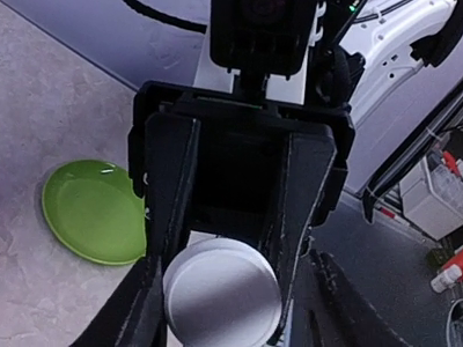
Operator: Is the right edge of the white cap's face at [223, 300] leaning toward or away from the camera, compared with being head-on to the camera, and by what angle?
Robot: Away by 4°.
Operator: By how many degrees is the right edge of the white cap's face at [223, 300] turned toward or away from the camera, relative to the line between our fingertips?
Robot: Away by 6°.
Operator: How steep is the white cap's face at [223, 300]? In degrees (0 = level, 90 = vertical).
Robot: 46°.
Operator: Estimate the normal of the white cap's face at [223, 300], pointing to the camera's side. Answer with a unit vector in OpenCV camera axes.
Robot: (0.09, -0.10, -0.99)
